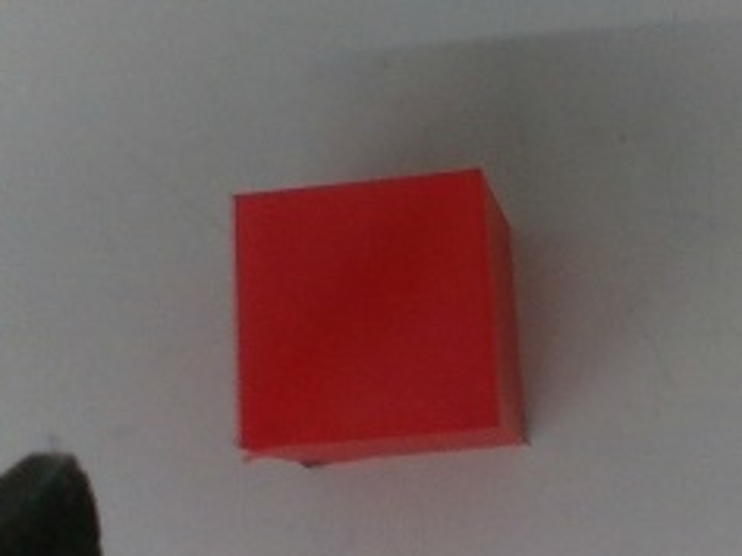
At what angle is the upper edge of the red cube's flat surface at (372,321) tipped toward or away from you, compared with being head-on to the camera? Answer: Away from me by 10°
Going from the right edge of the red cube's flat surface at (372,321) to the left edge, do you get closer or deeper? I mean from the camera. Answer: Deeper
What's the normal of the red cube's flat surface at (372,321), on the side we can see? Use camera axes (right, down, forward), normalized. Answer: x=-0.20, y=-0.20, z=-0.96
